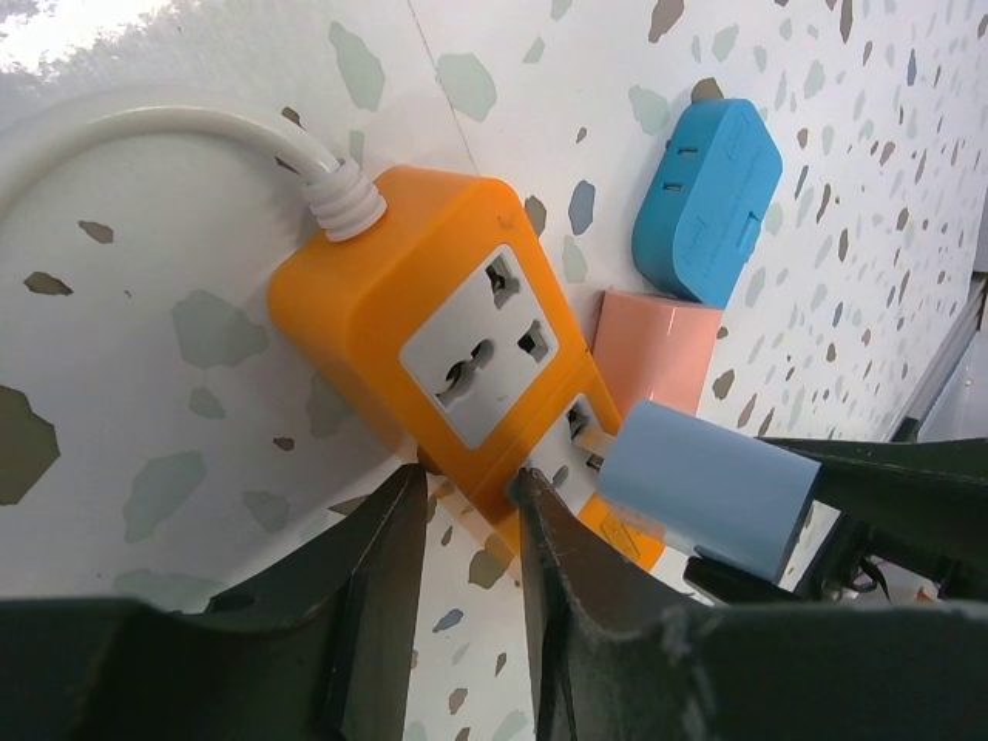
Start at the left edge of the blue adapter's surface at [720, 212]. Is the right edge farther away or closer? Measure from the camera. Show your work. Normal (right, down, forward): [0.65, 0.27, -0.71]
Result: farther away
